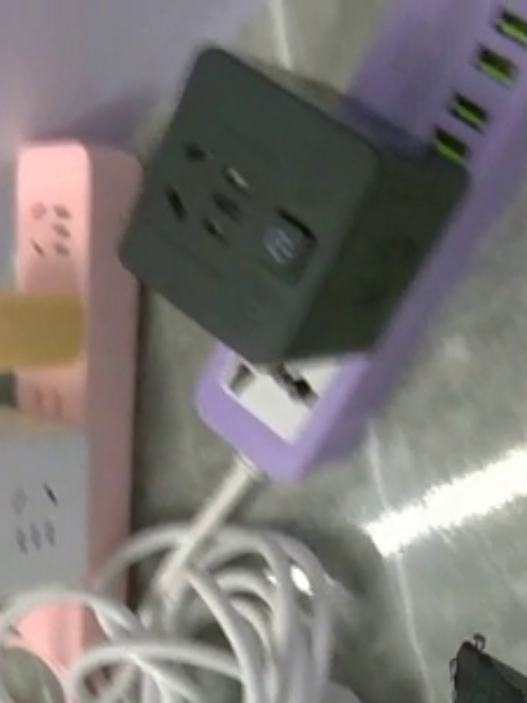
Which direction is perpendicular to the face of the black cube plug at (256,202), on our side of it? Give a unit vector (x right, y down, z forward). [-0.50, 0.03, -0.86]
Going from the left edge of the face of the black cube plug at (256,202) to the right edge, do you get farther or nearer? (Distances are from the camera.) nearer
